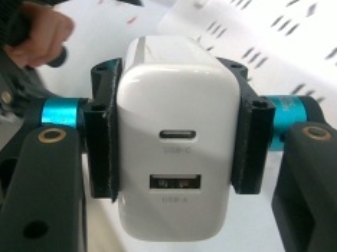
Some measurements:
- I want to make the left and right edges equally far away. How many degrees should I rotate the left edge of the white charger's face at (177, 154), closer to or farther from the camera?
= Turn it 4 degrees farther from the camera
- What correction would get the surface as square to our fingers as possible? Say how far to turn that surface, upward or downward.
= Turn it 1 degree upward
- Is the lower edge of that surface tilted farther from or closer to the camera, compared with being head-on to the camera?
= Farther from the camera
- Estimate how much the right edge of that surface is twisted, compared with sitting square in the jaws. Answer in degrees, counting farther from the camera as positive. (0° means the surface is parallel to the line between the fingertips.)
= -3
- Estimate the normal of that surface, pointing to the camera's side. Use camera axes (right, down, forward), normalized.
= [0.04, 0.39, -0.92]
